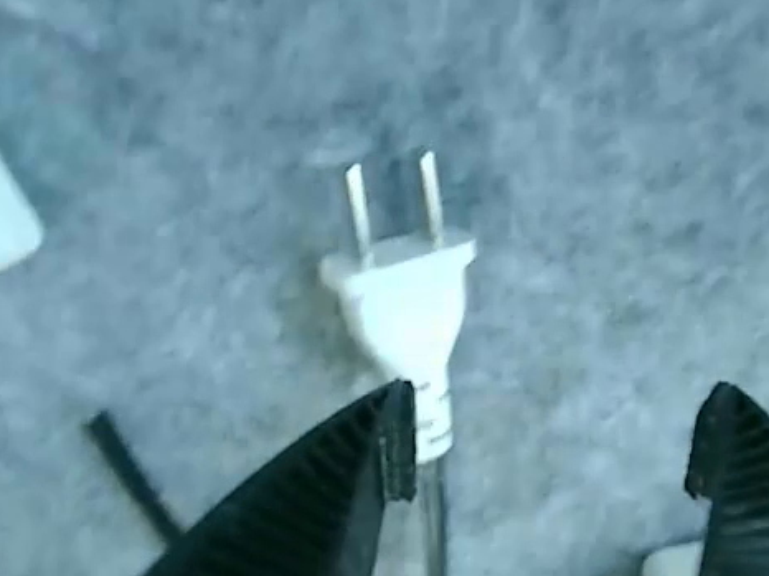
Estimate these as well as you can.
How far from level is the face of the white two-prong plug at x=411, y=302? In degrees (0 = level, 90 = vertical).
10°.
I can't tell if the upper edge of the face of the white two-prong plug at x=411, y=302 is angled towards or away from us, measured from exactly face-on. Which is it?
Towards.
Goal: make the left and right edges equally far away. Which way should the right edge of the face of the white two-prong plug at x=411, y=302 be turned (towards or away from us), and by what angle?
Turn it towards us by 10°.
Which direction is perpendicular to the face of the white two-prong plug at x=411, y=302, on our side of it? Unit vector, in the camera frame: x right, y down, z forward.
x=0.12, y=0.36, z=-0.92
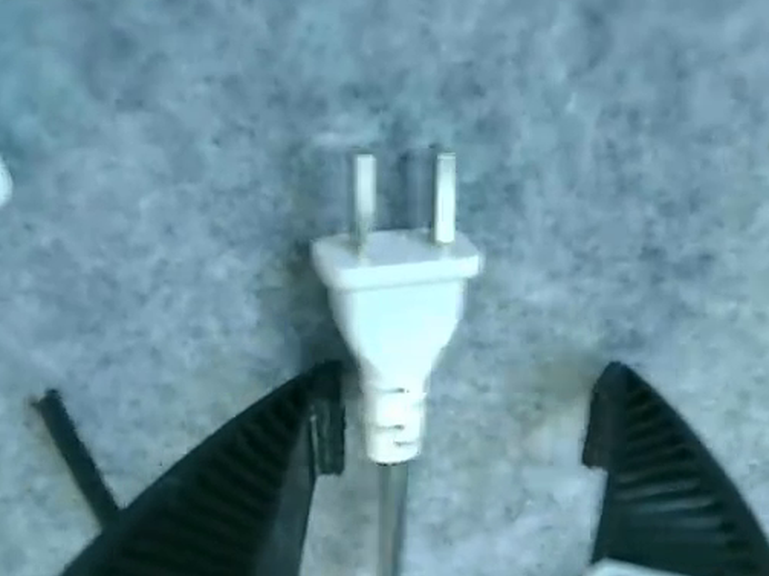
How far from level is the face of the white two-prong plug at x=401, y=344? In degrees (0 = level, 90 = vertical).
4°.
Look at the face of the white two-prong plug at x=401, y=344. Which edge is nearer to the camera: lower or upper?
Upper.
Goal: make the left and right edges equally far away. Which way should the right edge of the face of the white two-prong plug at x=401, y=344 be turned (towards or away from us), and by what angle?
Turn it towards us by 8°.
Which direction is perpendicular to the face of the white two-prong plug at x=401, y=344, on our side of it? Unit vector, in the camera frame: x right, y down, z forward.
x=0.10, y=0.42, z=-0.90
